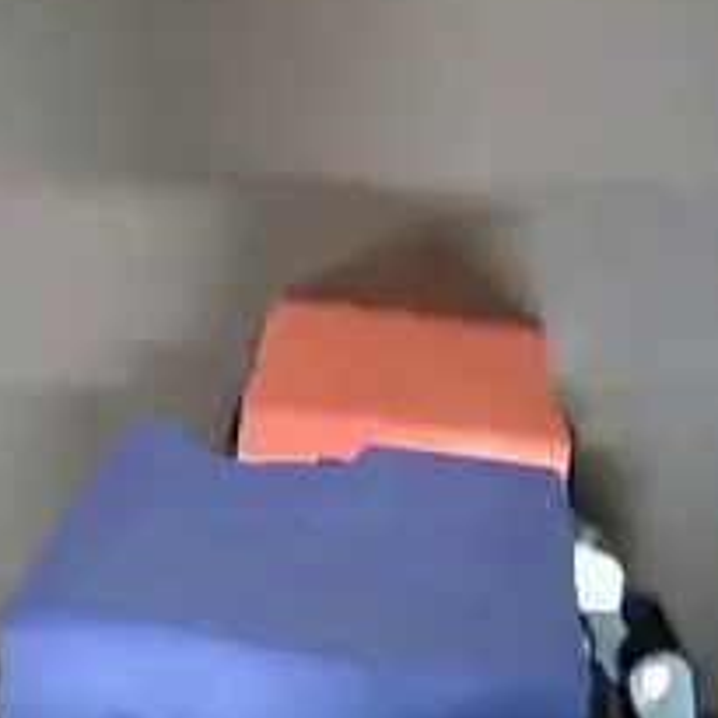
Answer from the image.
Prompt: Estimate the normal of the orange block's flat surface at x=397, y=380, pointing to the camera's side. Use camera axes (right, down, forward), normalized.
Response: [0.10, -0.92, -0.37]

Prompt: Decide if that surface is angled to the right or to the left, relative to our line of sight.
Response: right

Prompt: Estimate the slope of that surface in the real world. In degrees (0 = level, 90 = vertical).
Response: 89°

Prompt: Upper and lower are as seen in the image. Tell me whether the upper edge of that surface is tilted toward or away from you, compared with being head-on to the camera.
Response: away

